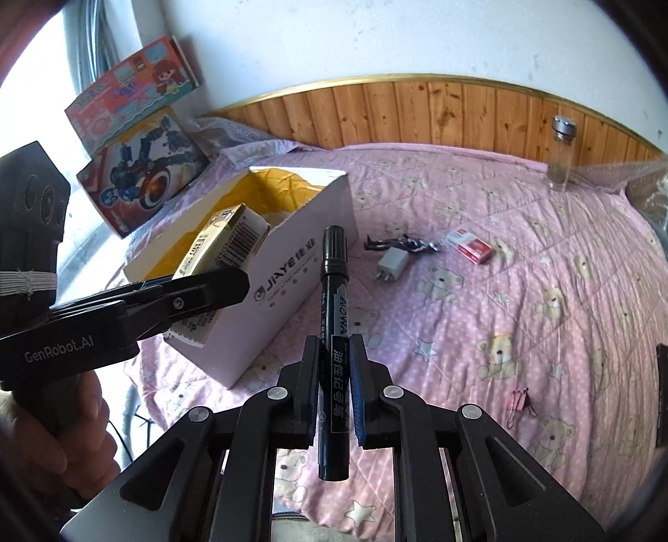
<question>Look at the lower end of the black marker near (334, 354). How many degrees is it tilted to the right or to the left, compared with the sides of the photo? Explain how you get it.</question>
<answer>Ends: lower (334, 481); upper (333, 225)
Result: 0 degrees.</answer>
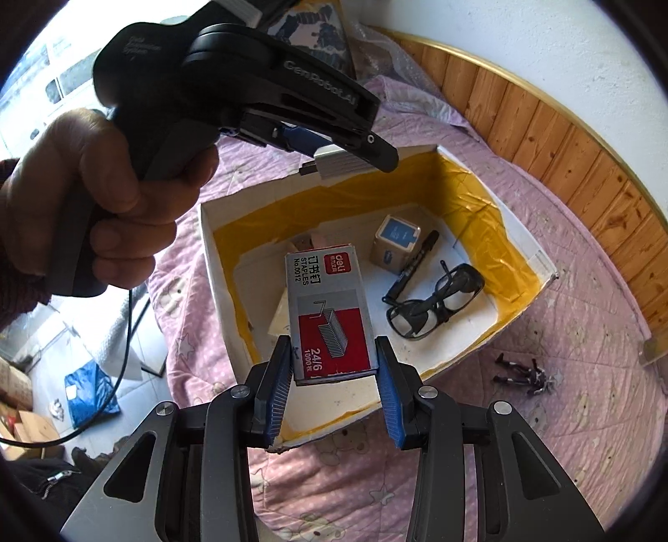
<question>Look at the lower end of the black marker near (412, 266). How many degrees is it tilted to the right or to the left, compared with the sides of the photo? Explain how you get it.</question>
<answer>Ends: lower (386, 302); upper (437, 231)
Result: Left by 35 degrees.</answer>
